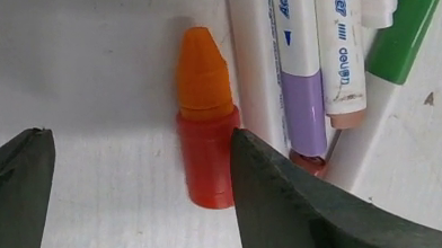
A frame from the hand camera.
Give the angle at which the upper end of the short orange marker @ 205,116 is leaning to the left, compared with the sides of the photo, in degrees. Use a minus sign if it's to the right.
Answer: 2
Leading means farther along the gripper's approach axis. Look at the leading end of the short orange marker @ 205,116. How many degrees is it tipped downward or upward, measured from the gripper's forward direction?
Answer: 55° upward
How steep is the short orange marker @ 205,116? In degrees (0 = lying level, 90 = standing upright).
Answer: 5°
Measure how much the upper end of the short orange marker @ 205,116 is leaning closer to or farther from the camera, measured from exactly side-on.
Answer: 21° closer to the camera
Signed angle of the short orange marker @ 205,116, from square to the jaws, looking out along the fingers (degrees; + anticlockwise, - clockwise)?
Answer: 5
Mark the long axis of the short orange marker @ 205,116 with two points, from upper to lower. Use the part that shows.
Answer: 202,27 and 208,208
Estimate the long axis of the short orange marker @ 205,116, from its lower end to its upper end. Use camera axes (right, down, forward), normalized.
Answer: x=-0.02, y=-0.93, z=-0.36
